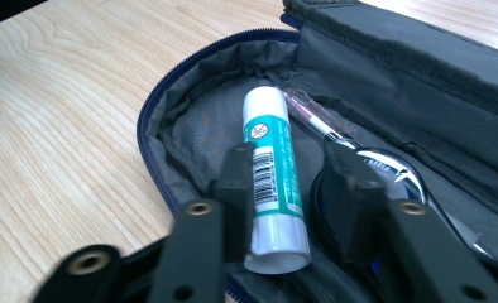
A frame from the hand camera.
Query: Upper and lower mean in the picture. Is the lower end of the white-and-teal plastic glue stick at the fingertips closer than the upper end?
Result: yes
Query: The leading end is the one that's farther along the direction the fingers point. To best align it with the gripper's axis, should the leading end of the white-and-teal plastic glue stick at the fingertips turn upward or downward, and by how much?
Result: turn it 34 degrees down
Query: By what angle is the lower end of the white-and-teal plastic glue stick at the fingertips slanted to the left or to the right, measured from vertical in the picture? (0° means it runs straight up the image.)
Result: 8 degrees right
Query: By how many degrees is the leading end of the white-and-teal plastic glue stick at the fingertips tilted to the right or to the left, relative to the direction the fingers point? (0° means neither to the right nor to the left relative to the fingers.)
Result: 7 degrees left
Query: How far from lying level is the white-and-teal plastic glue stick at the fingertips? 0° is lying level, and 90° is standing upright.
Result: 3 degrees
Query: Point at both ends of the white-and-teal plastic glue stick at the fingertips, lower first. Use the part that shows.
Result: 287,272 and 261,87
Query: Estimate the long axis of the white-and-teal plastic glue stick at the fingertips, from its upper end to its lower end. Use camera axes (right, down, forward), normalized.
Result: (0.06, 0.77, -0.63)
